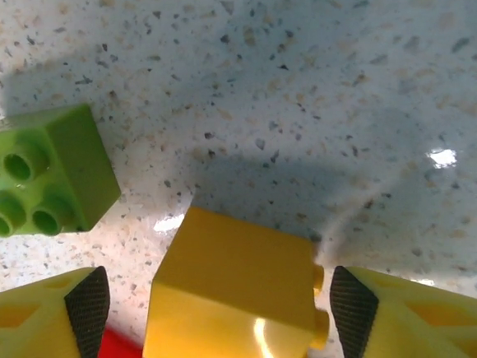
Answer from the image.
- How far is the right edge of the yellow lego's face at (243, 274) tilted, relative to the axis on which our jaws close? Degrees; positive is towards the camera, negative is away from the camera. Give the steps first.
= Normal (right, down, forward): (0.20, -0.82, -0.54)
Line between the fingertips: (1.00, -0.01, 0.06)
Result: -10
